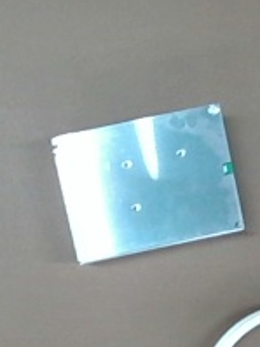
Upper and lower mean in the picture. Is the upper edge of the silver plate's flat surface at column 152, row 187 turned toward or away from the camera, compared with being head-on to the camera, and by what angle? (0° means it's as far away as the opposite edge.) away from the camera by 3 degrees
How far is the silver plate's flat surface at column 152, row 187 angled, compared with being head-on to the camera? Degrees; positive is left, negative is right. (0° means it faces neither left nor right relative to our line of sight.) -2
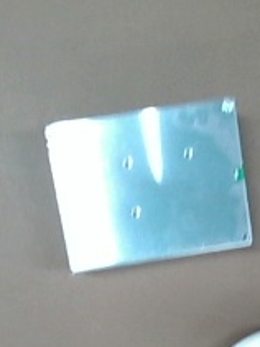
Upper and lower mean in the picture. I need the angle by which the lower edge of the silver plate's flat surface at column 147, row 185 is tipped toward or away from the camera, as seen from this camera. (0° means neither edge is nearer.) toward the camera by 4 degrees
